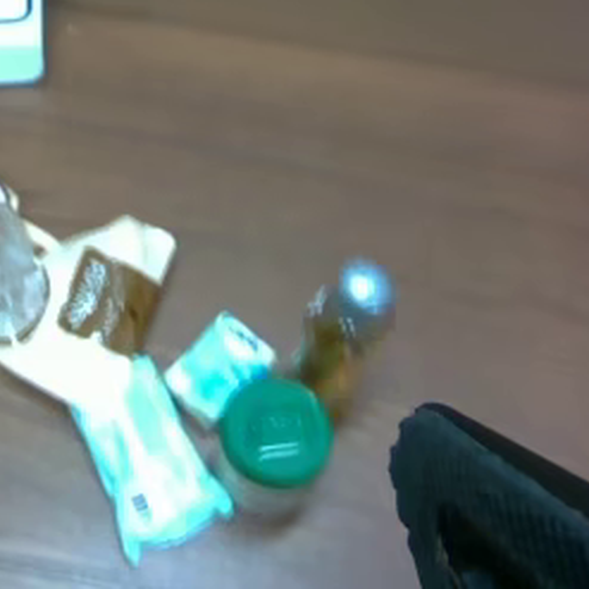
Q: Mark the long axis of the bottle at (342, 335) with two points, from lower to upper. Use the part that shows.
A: (311, 407) and (373, 263)
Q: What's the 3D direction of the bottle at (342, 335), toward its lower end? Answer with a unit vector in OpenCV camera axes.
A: (-0.21, 0.60, 0.77)
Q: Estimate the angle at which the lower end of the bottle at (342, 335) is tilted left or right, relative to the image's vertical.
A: left by 23°
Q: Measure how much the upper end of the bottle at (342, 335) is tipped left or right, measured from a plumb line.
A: left by 1°
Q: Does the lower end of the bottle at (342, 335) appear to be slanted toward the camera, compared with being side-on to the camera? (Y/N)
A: N
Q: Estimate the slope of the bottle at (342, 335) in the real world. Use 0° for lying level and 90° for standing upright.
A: 82°
